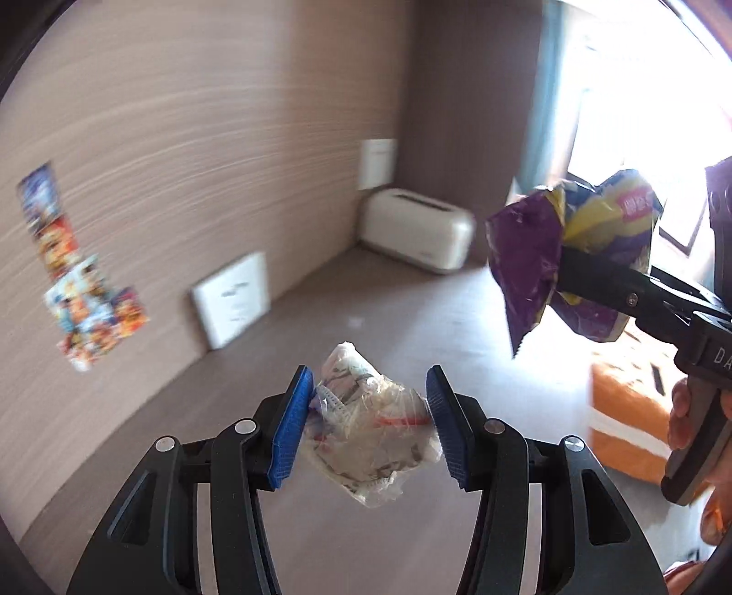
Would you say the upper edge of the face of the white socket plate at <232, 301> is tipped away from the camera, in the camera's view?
no
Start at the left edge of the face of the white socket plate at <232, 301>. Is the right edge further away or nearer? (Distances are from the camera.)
further away
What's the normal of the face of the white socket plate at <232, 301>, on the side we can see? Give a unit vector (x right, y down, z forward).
[0.87, 0.36, -0.34]
